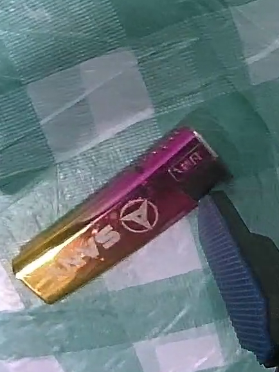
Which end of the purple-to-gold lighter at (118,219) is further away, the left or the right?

Left.

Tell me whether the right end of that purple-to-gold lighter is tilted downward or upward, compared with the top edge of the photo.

Up.

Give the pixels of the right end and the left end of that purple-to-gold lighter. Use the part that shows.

(210,147) and (23,285)

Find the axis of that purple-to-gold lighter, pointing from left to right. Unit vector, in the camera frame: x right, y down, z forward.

(0.77, -0.60, -0.21)

